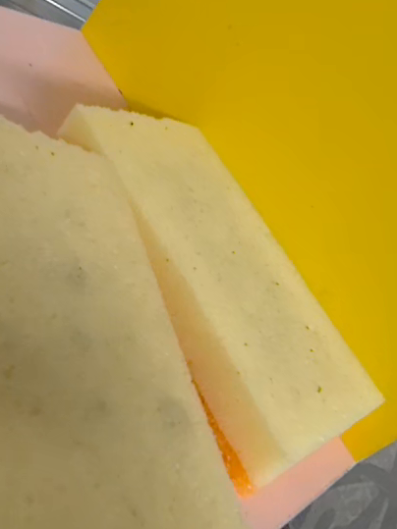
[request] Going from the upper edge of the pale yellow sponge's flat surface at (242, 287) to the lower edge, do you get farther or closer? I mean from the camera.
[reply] Closer.
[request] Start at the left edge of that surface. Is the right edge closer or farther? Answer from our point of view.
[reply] Farther.
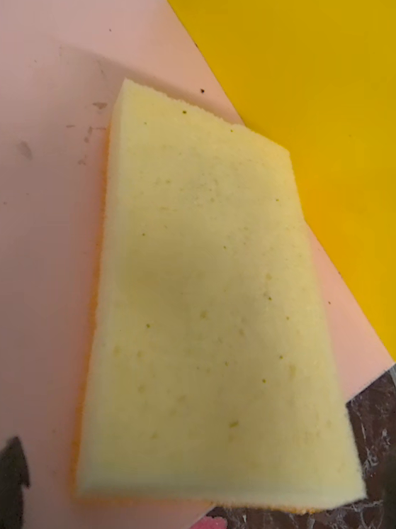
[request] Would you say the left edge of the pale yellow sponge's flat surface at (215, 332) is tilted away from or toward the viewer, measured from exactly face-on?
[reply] Toward.
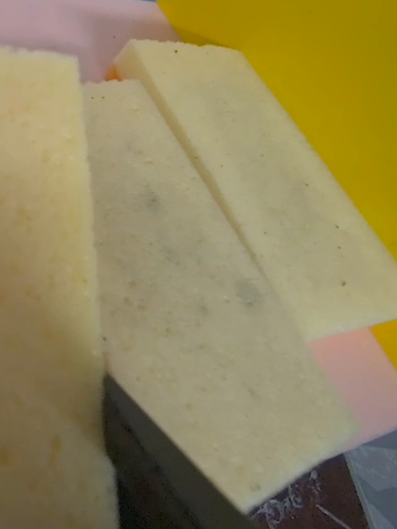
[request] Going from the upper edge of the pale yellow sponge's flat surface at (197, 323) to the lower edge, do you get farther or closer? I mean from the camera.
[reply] Closer.
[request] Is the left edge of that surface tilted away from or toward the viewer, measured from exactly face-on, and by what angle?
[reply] 45° toward.
